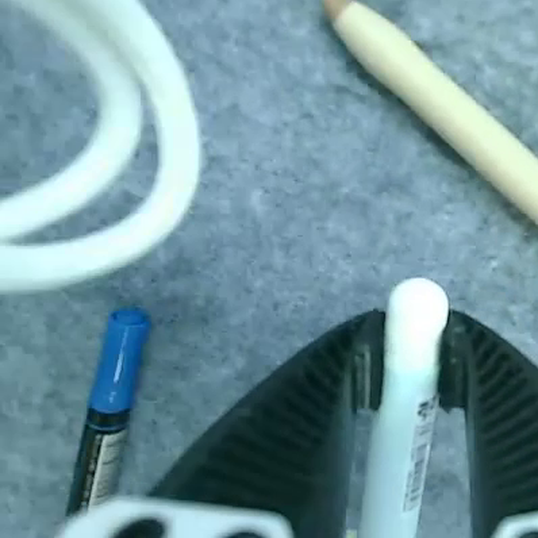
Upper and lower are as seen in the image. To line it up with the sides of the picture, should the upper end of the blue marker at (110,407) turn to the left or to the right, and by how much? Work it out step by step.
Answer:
Ends: upper (133,309); lower (87,515)
Result: turn it to the left by 13 deg
